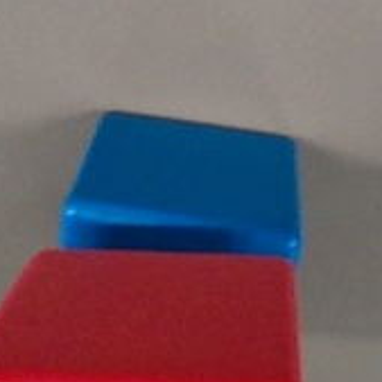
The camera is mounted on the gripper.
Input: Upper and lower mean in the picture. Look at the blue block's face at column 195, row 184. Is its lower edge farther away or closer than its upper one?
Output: Closer.
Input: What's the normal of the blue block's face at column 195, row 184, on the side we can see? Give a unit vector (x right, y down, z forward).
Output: (0.10, -0.85, -0.52)
